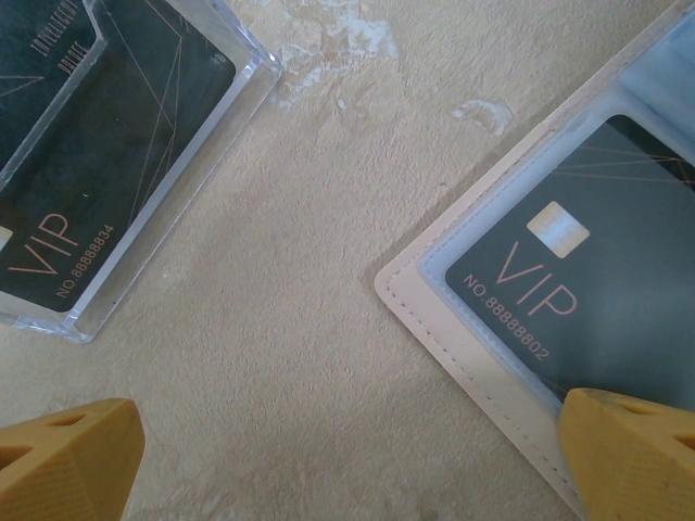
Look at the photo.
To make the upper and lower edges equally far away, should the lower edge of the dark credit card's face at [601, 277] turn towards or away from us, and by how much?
turn it away from us by 7°

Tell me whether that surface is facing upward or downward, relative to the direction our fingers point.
upward

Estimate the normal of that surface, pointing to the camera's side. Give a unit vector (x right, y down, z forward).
[-0.26, -0.16, -0.95]

